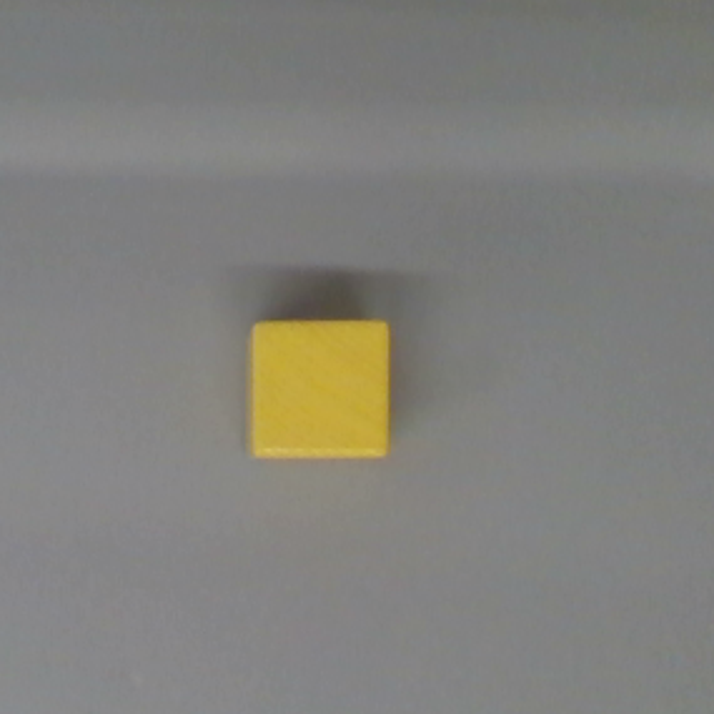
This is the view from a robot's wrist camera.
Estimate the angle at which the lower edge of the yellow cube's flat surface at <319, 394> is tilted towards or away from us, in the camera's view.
towards by 3°

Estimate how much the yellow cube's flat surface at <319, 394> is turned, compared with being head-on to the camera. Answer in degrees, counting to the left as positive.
-6

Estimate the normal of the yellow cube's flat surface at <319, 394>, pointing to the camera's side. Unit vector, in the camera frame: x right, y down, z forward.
[0.14, -0.07, -0.99]

